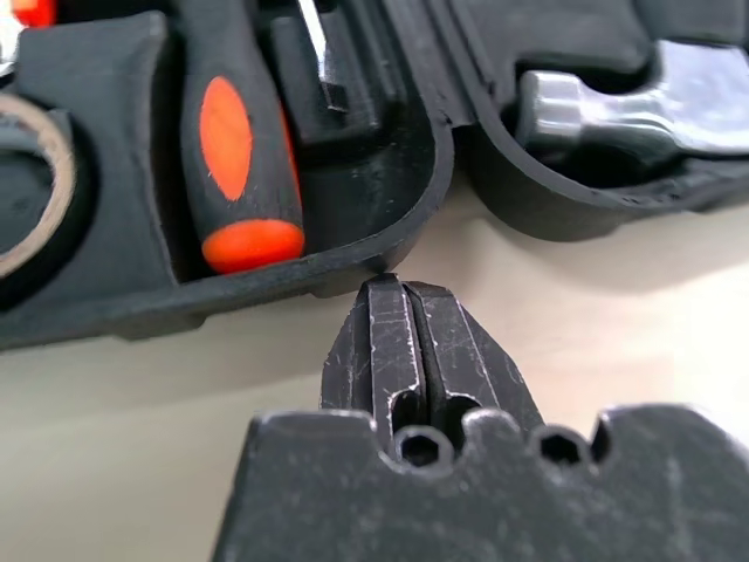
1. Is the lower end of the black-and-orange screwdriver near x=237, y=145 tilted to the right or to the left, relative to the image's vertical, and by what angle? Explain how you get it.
Ends: lower x=254, y=269; upper x=217, y=0
Result: 8° right
